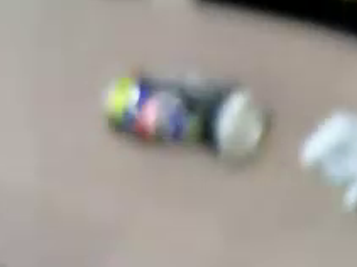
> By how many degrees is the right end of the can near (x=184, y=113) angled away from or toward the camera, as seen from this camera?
32° toward
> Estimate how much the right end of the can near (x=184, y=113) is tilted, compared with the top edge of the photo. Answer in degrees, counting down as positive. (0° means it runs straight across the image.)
8
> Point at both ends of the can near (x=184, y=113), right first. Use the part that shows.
(x=265, y=126) and (x=102, y=103)
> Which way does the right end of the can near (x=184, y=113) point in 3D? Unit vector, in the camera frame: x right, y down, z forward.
x=0.84, y=0.16, z=-0.52
